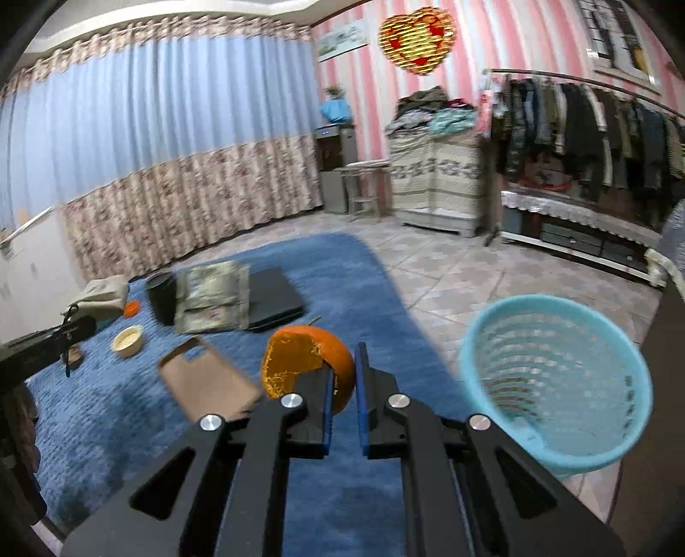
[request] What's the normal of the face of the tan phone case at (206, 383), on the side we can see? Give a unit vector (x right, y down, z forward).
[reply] (-0.12, -0.88, -0.47)
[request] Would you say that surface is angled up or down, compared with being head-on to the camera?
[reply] up
